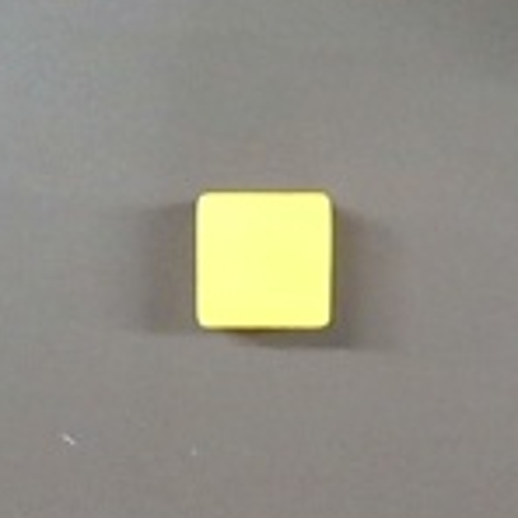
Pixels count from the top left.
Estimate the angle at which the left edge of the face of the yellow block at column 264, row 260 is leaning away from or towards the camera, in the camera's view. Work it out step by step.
Normal (right, down, forward): x=-0.11, y=0.06, z=-0.99
Result: Away by 6 degrees.
